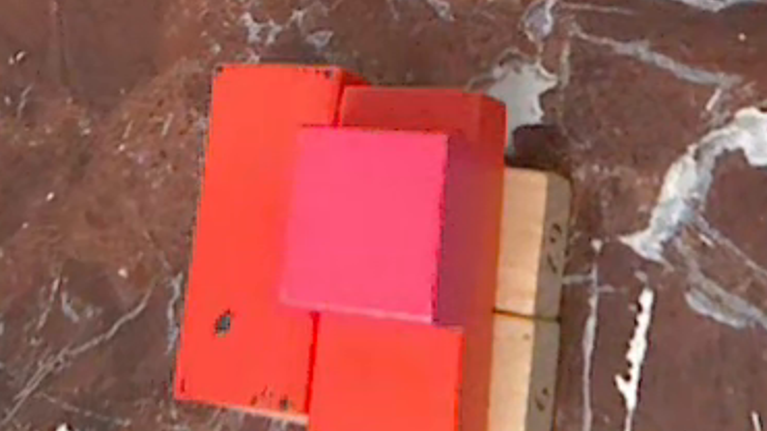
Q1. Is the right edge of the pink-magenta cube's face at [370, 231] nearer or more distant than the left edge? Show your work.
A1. Normal (right, down, forward): x=-0.43, y=-0.09, z=-0.90
Result: Nearer

